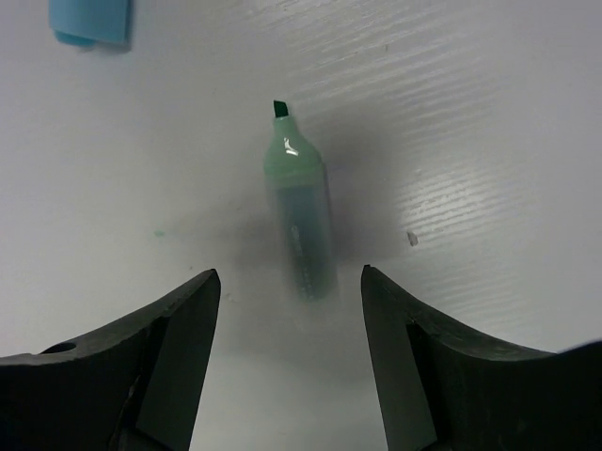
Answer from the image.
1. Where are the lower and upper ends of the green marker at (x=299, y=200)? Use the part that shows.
(x=321, y=298) and (x=277, y=99)
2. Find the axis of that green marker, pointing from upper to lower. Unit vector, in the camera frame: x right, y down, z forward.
(0.20, 0.90, 0.38)
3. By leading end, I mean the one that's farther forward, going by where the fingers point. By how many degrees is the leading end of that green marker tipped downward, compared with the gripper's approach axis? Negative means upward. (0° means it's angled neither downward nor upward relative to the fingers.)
-63
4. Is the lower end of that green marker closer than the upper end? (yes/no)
No.
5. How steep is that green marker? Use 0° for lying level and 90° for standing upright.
0°.
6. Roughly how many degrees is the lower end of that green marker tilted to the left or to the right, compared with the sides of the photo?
12° right.
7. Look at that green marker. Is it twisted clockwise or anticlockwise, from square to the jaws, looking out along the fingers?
Anticlockwise.
